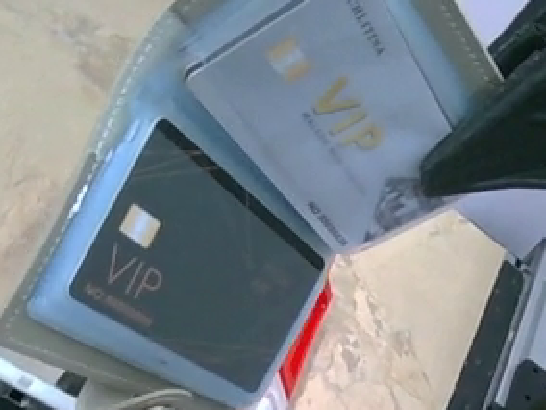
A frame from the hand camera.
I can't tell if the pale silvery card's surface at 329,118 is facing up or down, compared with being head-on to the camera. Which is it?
down
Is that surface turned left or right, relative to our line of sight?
right
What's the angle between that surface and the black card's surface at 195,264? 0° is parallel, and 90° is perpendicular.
40°
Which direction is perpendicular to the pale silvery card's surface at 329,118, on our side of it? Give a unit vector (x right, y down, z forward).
[0.14, 0.66, -0.74]
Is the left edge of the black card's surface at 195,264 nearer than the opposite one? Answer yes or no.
yes
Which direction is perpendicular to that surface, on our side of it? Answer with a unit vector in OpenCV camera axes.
[0.64, 0.18, -0.75]
